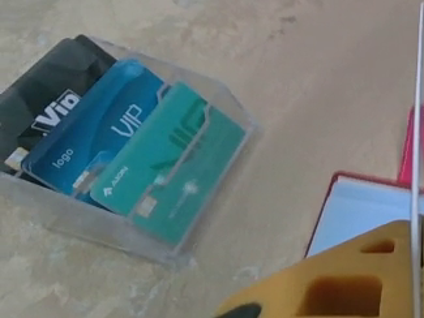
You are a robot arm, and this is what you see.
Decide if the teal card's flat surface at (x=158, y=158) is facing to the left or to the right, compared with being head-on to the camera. Right
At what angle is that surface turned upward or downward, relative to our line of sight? Up by 16°
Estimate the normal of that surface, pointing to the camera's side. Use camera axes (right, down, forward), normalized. (0.38, -0.26, -0.89)
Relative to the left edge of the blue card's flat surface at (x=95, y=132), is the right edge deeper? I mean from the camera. Yes
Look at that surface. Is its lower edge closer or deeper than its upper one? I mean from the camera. Closer
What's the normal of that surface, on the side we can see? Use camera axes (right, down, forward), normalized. (0.39, -0.19, -0.90)
